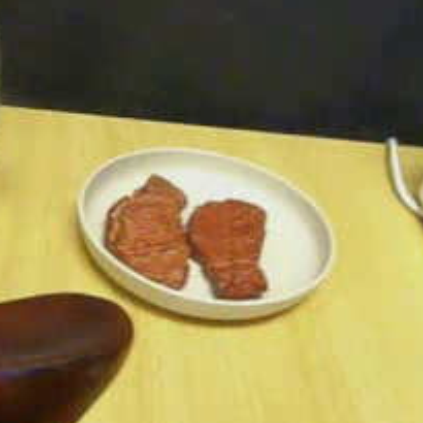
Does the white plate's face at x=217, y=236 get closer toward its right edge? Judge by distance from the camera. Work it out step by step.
Normal (right, down, forward): (0.24, -0.78, -0.57)
Result: nope

